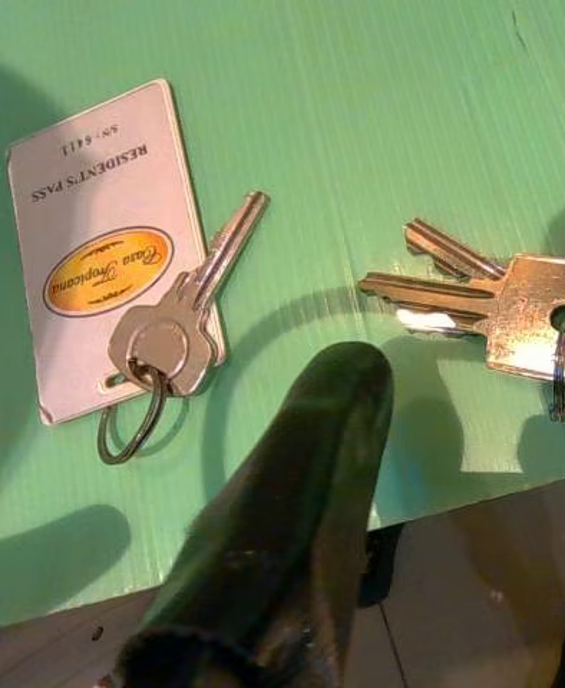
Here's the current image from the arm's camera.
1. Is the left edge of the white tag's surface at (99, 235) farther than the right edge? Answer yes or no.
Yes
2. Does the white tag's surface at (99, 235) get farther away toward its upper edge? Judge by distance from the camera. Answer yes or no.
Yes
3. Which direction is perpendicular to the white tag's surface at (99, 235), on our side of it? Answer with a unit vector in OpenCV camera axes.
(-0.47, -0.17, -0.86)
